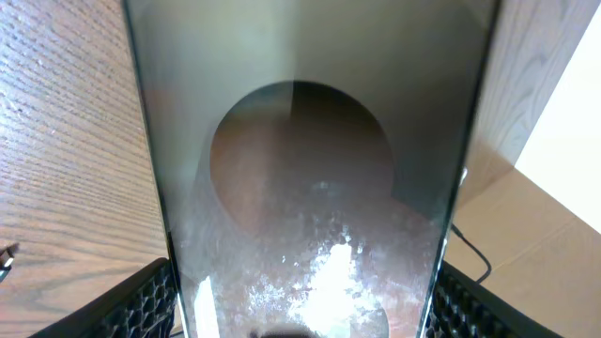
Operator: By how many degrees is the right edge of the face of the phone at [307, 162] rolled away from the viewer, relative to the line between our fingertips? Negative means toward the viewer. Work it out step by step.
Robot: Normal (right, down, forward): [-0.04, 0.34, -0.94]
Line between the fingertips: [1.00, 0.01, -0.01]
Result: -1
